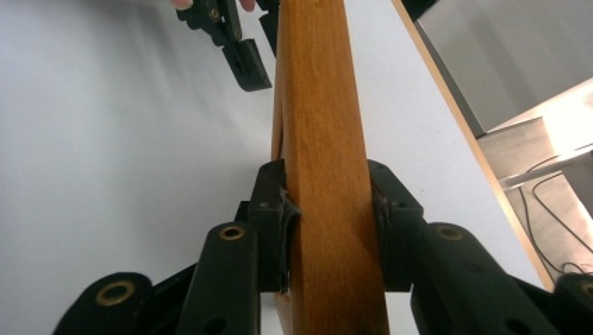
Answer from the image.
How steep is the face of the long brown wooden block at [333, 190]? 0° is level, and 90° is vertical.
17 degrees
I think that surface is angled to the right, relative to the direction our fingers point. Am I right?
yes
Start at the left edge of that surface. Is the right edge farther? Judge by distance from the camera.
yes
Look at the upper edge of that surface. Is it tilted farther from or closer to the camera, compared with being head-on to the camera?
farther
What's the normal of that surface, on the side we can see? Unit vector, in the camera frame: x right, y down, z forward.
(0.16, -0.32, -0.93)
